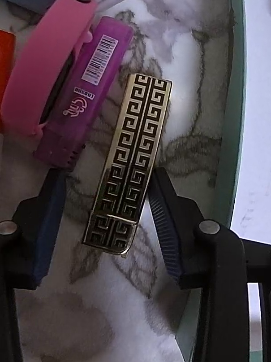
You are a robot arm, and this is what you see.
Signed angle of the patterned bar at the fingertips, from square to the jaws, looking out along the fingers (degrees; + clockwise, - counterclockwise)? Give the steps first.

Ends: upper [153, 76]; lower [102, 250]
Axis, lower to upper (right, down, forward): (0.27, -0.96, 0.00)
Fingers: (-0.11, -0.51, 0.85)
Result: 19

